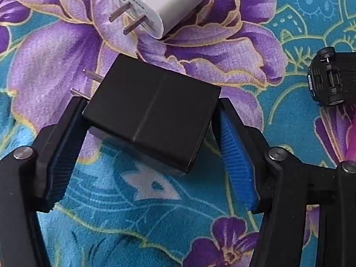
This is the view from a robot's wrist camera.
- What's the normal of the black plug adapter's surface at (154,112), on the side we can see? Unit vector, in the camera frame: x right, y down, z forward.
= x=0.09, y=-0.24, z=-0.97
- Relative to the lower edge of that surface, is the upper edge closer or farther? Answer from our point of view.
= Farther.
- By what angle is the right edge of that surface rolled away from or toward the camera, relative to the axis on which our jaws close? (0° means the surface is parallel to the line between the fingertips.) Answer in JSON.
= {"direction": "toward", "degrees": 2}
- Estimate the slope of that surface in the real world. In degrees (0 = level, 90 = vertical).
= 7°.
